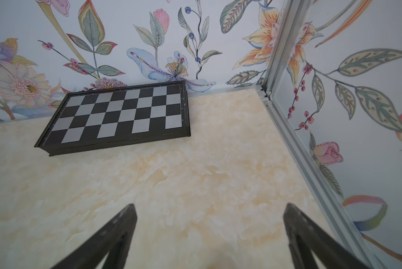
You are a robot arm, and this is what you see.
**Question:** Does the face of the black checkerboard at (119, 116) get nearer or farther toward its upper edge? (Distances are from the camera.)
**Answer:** farther

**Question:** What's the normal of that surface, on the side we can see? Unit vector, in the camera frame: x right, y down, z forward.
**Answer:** [-0.05, -0.60, -0.80]

